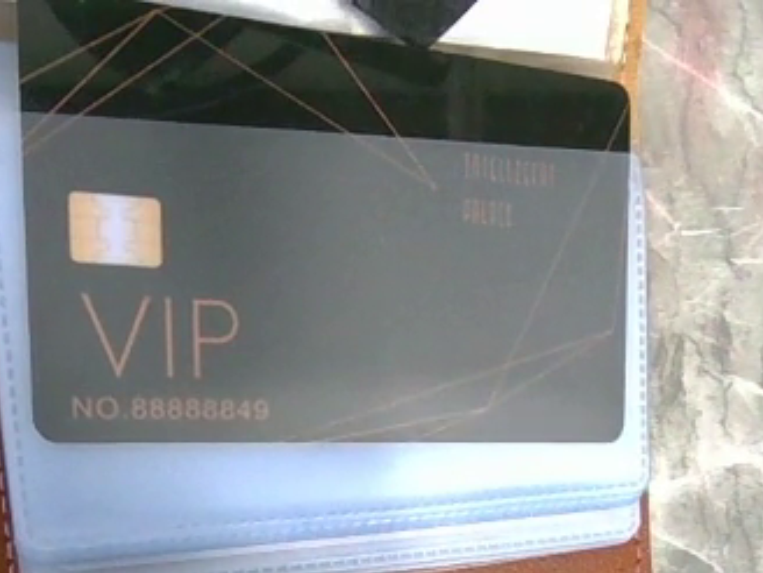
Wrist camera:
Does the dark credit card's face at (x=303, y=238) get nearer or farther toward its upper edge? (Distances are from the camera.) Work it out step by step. Normal (right, down, forward): x=0.35, y=-0.15, z=-0.93
Result: Farther.
